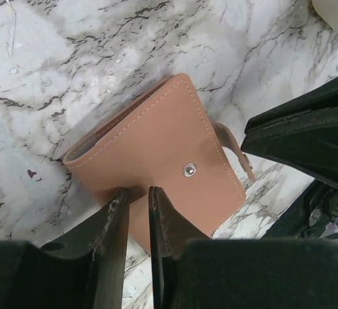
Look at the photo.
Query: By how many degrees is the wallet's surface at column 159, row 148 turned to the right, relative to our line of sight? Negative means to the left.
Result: 30
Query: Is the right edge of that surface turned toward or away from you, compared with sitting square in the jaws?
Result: away from me
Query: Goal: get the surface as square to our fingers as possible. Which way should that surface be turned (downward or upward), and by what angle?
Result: turn it downward by 30 degrees
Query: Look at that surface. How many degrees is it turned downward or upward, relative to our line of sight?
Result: downward by 19 degrees
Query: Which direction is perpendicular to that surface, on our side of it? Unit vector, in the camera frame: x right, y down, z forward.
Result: [0.51, 0.30, -0.81]
